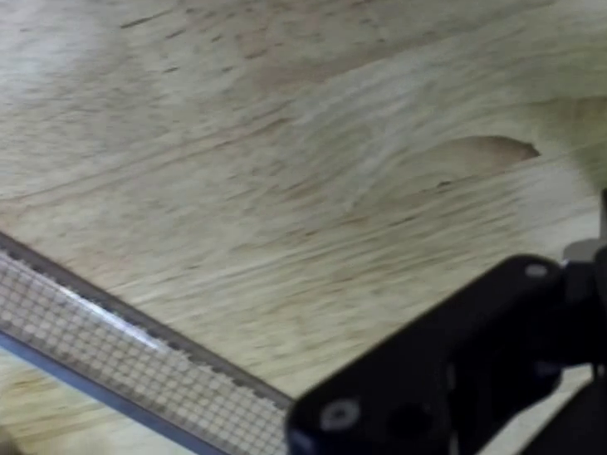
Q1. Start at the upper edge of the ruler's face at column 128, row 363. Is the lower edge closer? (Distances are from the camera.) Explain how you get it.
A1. Normal (right, down, forward): (-0.34, 0.38, -0.86)
Result: No

